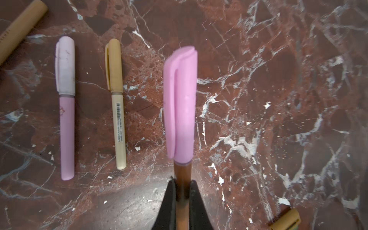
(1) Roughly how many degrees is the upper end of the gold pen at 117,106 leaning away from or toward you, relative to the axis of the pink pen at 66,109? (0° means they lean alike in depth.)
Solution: Away by 2 degrees.
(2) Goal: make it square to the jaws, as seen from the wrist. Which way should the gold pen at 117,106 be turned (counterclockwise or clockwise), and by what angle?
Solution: Turn it CW by 6 degrees.
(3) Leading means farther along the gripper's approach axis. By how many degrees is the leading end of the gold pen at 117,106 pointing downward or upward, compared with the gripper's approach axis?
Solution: Up by 62 degrees.
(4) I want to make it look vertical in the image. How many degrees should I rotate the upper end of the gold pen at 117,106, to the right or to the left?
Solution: Turn it right by 5 degrees.
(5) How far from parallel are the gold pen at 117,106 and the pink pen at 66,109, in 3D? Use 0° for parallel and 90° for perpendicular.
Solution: 4 degrees.
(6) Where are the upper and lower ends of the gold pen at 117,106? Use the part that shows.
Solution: 111,38 and 122,169
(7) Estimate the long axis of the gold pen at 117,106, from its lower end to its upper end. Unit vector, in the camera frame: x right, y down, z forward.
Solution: x=-0.10, y=-0.99, z=0.02
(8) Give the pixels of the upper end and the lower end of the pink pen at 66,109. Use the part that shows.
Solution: 65,35 and 68,179
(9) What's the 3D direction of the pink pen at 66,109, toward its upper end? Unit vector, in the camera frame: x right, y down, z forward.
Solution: x=-0.04, y=-1.00, z=0.01
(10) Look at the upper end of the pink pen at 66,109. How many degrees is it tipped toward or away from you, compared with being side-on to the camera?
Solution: Away by 4 degrees.
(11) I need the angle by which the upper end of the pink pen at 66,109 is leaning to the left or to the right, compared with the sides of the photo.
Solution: Left by 1 degree.
